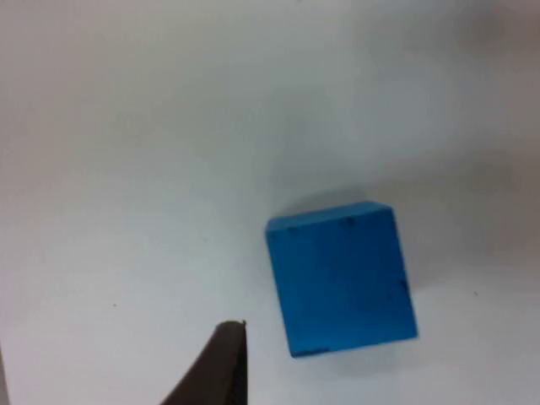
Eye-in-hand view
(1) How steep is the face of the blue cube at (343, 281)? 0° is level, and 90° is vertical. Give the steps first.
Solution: Normal (right, down, forward): (-0.03, 0.02, -1.00)
Up: (0.00, 0.04, -1.00)
Result: 2°.
